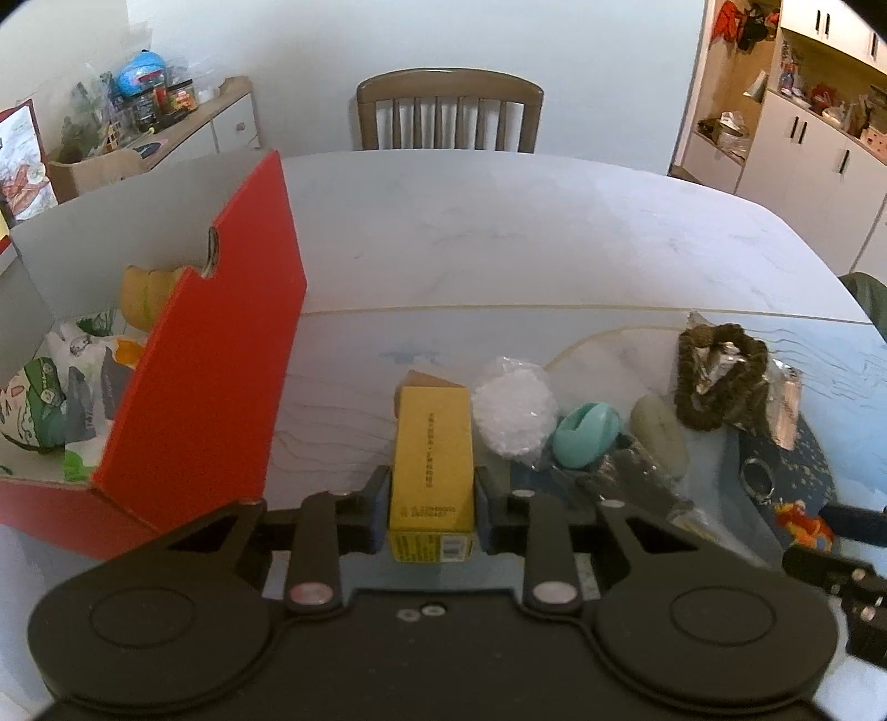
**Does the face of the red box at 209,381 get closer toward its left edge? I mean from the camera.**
Yes

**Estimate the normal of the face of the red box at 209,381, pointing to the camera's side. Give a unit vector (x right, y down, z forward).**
[1.00, -0.03, 0.05]

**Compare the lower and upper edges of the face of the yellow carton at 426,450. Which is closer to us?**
Lower

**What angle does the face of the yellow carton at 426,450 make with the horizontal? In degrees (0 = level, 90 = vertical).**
6 deg

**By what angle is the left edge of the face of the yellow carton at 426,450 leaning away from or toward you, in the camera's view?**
0 deg

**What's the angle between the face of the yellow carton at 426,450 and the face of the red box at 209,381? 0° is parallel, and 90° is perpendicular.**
89 deg

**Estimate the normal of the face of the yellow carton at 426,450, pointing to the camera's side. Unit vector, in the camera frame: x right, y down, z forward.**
[0.02, -0.73, -0.68]

